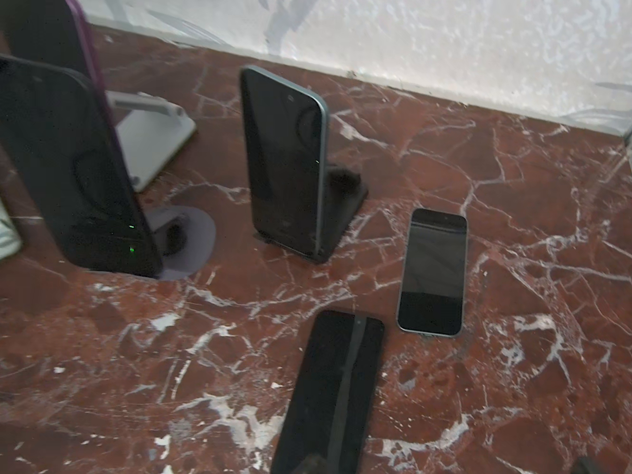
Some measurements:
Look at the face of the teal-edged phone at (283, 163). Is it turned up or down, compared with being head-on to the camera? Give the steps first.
Normal (right, down, forward): (-0.52, 0.51, -0.68)
Result: Down
